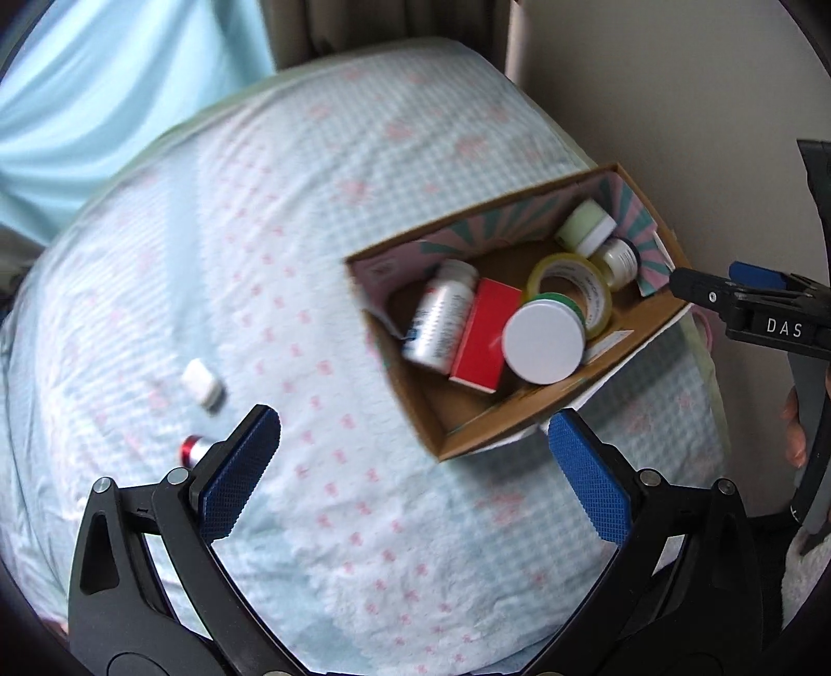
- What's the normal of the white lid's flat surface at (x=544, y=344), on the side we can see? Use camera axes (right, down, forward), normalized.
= (-0.54, 0.25, -0.80)
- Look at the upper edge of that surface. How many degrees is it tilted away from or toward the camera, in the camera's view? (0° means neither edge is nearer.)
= Toward by 16°.
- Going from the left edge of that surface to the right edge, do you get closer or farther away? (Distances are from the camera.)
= Closer.
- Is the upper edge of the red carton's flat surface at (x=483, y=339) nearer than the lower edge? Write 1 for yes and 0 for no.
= 0
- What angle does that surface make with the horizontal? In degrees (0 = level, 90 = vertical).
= 2°.
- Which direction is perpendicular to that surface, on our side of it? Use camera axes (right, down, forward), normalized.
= (0.00, -0.23, -0.97)
